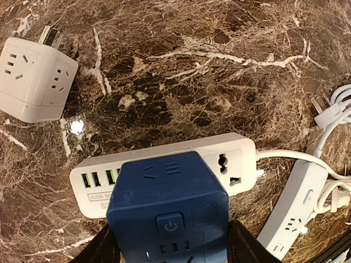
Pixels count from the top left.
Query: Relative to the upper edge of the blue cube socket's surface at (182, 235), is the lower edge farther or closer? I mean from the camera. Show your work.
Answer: Normal (right, down, forward): (0.10, 0.20, -0.97)
Result: farther
